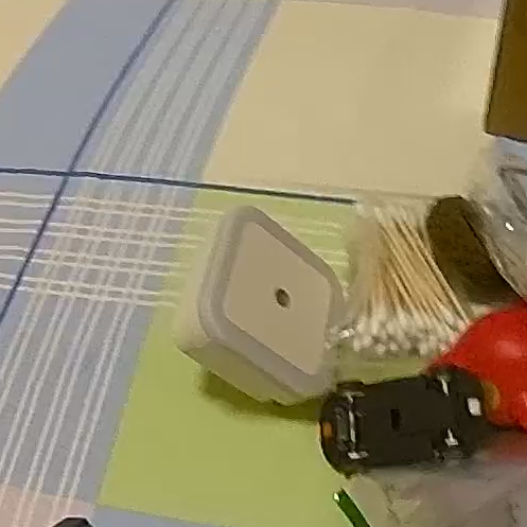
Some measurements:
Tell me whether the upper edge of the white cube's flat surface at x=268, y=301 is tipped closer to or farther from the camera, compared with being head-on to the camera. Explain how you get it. Normal (right, down, forward): [0.65, -0.38, -0.66]
Result: Farther from the camera.
